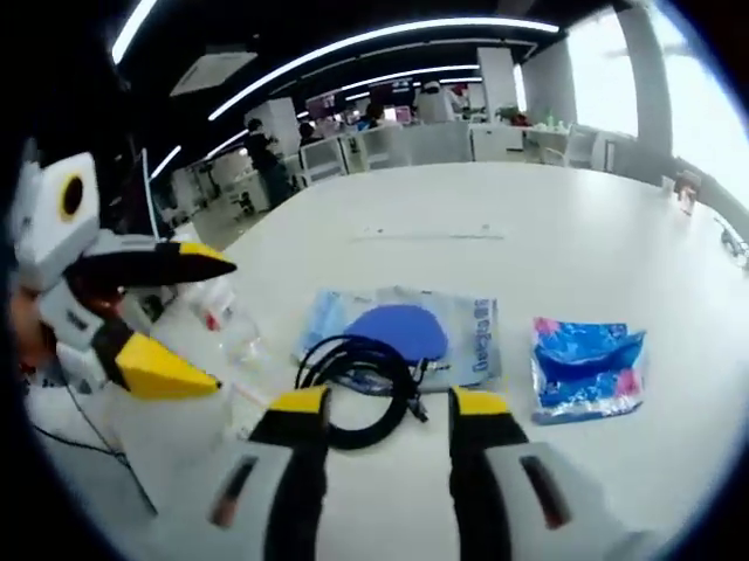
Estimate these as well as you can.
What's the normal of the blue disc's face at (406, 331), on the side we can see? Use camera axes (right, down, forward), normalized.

(-0.22, -0.75, -0.63)

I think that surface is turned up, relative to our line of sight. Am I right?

yes

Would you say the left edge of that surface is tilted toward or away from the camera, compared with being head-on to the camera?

away from the camera

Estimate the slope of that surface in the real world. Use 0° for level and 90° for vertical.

3 deg

